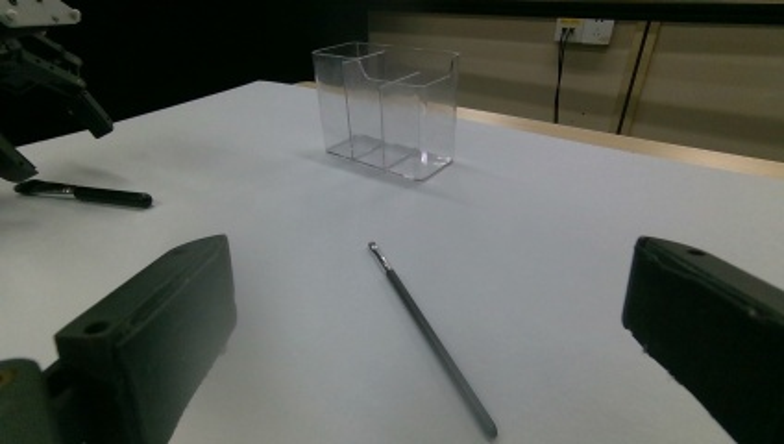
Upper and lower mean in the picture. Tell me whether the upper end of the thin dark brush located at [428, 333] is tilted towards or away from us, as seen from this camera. away
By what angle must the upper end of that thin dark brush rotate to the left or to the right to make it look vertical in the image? turn it 32 degrees right
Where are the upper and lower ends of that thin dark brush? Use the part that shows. [370, 242] and [495, 438]
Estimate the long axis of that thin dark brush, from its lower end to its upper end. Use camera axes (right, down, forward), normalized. [-0.39, -0.51, 0.77]
